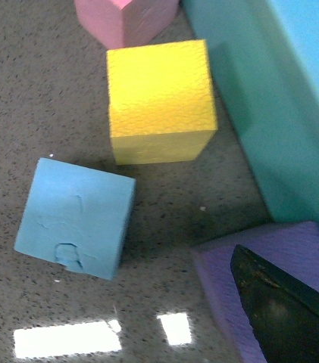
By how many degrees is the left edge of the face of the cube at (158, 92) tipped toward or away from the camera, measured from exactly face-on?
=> 4° toward the camera
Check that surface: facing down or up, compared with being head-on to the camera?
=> Up
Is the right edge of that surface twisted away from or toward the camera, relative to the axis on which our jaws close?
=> Toward the camera
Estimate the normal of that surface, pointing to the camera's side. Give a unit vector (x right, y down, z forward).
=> x=0.09, y=-0.18, z=-0.98
